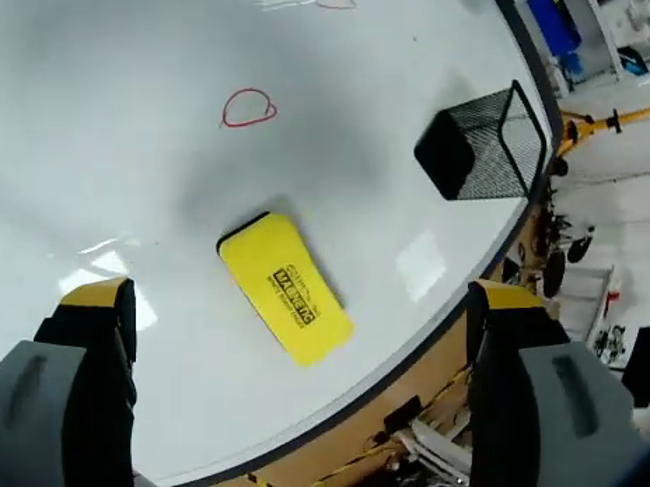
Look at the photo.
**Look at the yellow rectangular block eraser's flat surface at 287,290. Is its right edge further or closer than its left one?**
Further.

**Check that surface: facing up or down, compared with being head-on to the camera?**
Down.

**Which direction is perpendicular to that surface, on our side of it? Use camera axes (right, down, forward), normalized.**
[0.43, 0.11, -0.89]

